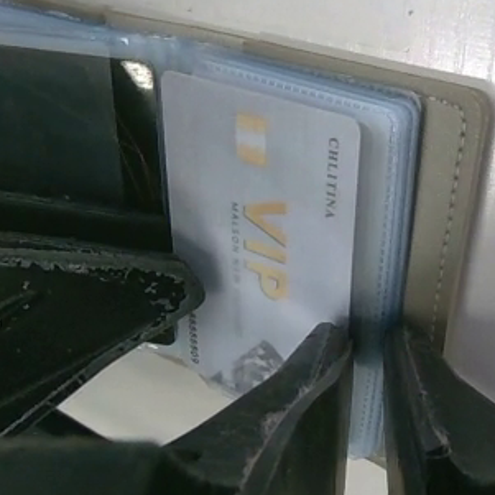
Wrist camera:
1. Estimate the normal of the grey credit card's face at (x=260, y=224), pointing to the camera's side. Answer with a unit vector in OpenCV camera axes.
x=-0.58, y=0.37, z=-0.72
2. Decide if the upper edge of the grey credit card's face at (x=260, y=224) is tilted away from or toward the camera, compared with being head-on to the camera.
toward
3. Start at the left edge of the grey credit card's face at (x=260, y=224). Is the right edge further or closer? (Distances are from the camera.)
closer
